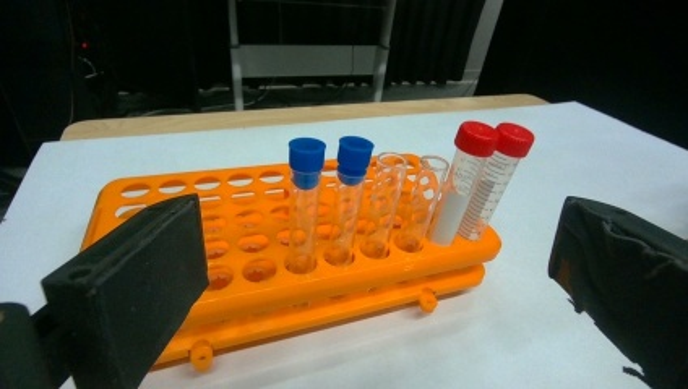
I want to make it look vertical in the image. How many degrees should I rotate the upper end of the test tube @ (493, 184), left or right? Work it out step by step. Ends: upper (521, 126); lower (467, 238)
Result: turn it left by 26°
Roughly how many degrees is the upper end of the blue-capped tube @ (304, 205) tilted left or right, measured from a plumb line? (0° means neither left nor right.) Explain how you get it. Ends: upper (307, 139); lower (301, 273)
Axis, lower to upper (right, down, forward): x=0.11, y=-0.76, z=-0.64
Up: x=0.10, y=-0.81, z=-0.58
Result: 0°
